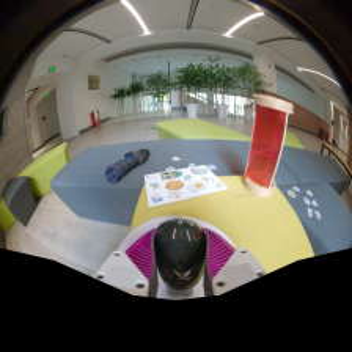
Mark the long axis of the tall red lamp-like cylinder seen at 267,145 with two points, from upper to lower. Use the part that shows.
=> 273,97 and 253,194
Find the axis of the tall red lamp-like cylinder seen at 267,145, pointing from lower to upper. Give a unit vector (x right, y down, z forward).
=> [-0.08, -0.81, -0.58]
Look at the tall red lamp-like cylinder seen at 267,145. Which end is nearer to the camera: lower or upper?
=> the upper end
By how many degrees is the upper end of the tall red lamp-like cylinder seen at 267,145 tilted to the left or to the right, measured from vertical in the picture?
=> to the right by 11 deg
